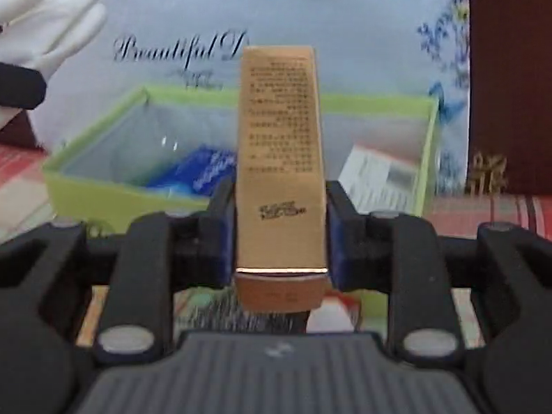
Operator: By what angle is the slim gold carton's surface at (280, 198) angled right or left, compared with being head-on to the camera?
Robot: left by 2°
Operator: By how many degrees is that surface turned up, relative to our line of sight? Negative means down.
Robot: 31
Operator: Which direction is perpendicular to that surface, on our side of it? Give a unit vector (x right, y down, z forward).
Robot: x=-0.04, y=-0.50, z=-0.87
